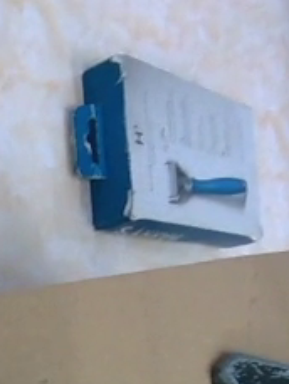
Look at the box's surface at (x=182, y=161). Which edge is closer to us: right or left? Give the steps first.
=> Normal (right, down, forward): (0.82, -0.23, -0.52)
Result: Left.
